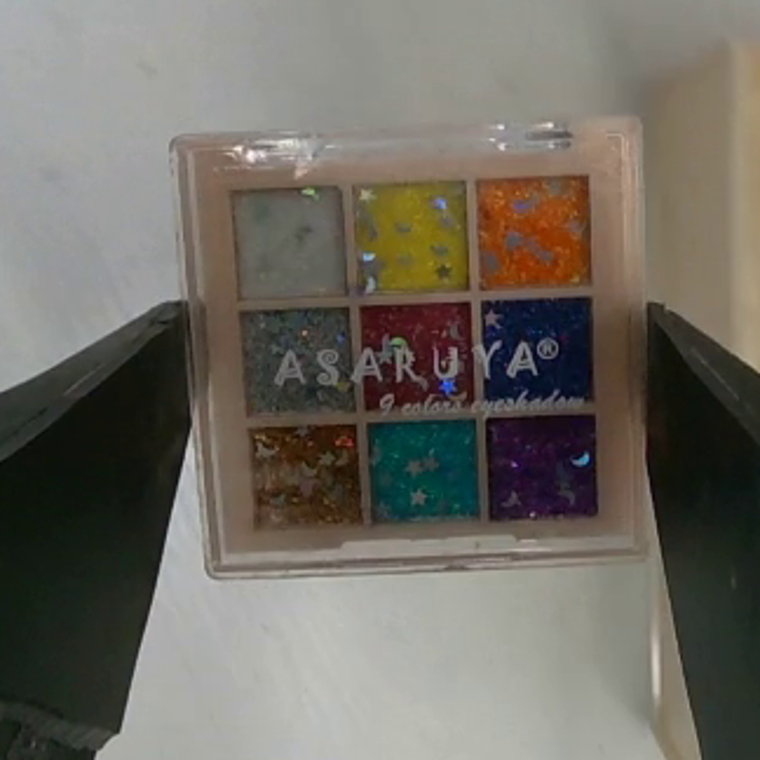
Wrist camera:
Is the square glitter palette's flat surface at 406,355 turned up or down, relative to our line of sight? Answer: down
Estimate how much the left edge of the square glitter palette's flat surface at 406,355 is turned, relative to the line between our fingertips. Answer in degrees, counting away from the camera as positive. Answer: -2
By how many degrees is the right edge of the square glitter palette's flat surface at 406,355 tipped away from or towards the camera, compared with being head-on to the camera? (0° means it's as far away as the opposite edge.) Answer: 2 degrees towards the camera
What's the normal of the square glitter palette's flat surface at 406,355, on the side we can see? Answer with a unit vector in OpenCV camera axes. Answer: x=-0.06, y=0.18, z=-0.98
